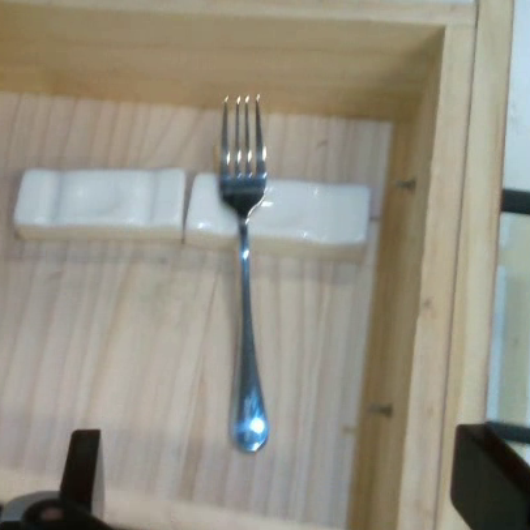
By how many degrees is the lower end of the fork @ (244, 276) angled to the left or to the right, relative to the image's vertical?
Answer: right by 1°
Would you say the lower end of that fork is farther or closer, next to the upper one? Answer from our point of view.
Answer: closer
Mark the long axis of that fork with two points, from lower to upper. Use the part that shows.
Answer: (249, 452) and (241, 96)
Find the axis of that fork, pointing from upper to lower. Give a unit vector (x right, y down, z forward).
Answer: x=0.03, y=0.98, z=-0.20
